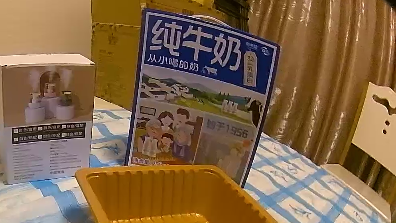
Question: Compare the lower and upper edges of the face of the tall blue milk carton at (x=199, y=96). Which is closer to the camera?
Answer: Upper

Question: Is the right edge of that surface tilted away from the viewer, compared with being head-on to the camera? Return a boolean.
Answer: True

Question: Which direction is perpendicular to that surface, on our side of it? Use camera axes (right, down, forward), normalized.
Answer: x=0.15, y=0.21, z=-0.97

